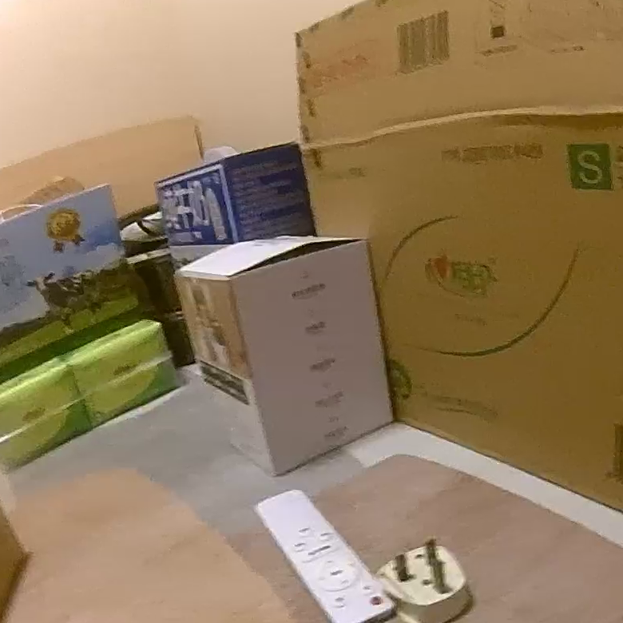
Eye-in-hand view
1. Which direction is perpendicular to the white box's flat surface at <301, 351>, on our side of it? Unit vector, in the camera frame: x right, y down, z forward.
[0.49, 0.11, -0.86]
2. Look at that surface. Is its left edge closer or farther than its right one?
closer
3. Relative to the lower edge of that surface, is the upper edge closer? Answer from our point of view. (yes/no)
yes
